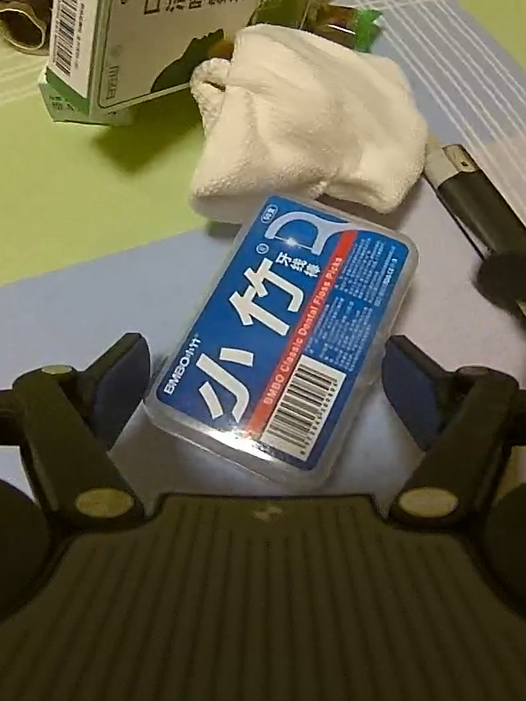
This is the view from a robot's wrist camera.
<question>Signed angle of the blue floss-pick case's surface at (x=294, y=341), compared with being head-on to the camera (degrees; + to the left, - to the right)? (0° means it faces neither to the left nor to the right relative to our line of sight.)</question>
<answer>-3</answer>
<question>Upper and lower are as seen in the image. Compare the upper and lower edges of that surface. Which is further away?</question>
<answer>Upper</answer>
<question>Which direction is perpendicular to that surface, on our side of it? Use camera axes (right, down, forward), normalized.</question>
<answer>[0.01, -0.30, -0.96]</answer>
